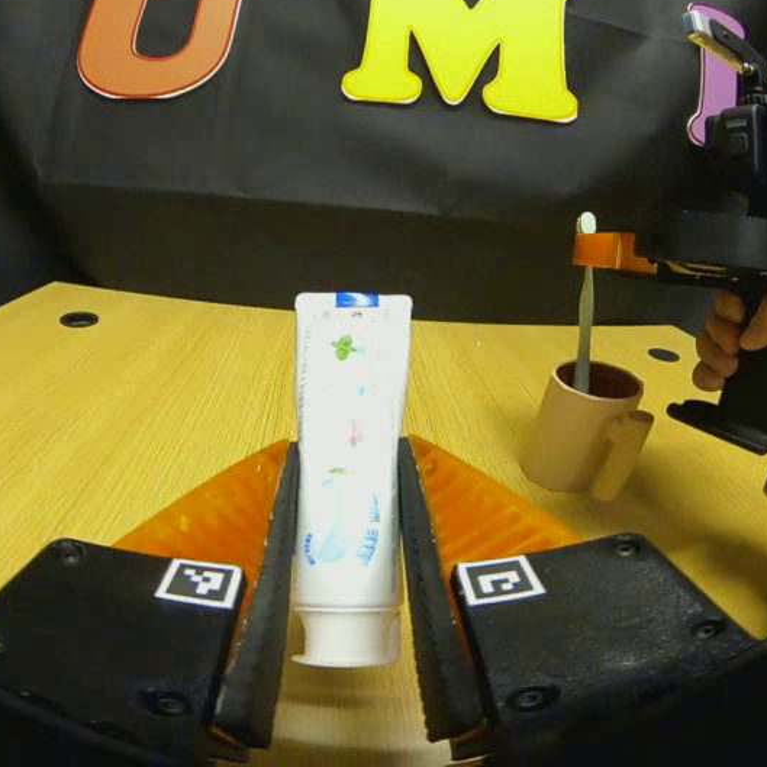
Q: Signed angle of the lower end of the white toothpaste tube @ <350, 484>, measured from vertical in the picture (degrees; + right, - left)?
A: 0
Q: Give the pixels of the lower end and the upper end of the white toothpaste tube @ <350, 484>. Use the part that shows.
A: <350, 667> and <350, 293>
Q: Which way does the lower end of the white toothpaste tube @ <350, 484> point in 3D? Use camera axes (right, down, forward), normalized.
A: x=0.02, y=0.98, z=-0.18
